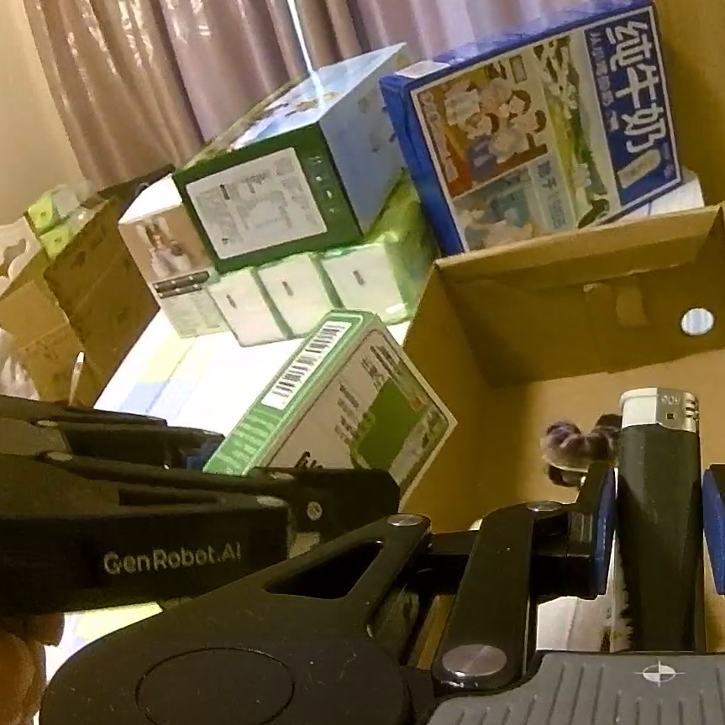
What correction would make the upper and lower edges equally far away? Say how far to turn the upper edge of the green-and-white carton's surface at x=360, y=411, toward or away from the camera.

turn it 3° away from the camera

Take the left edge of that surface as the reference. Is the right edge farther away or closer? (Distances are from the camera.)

farther away

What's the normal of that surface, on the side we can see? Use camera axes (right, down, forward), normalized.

x=0.54, y=0.00, z=-0.84

